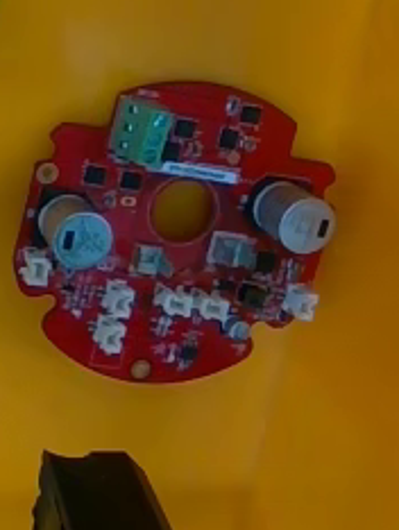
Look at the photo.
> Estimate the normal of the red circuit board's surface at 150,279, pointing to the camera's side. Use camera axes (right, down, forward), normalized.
[0.43, 0.35, -0.83]
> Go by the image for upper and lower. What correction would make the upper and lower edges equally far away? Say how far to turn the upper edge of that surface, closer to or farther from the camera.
Turn it farther from the camera by 24°.
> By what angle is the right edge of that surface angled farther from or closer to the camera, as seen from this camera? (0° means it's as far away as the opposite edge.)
Farther by 25°.
